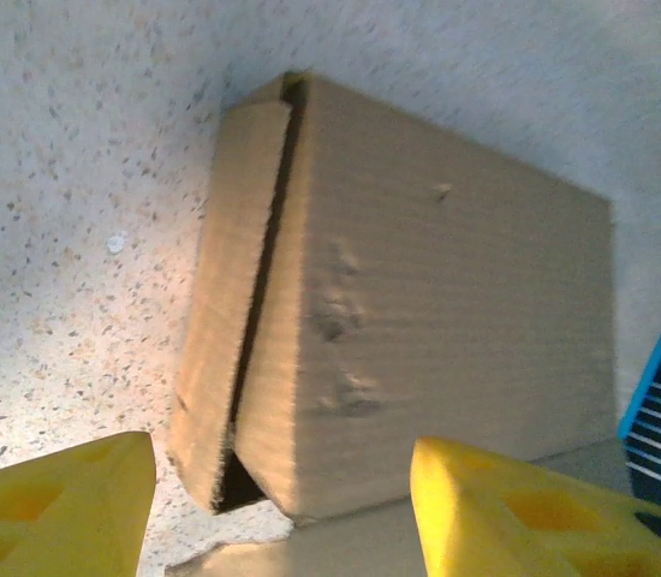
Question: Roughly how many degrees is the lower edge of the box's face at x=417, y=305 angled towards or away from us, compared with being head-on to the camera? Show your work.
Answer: Normal (right, down, forward): [0.68, 0.02, -0.74]
Result: Away by 4°

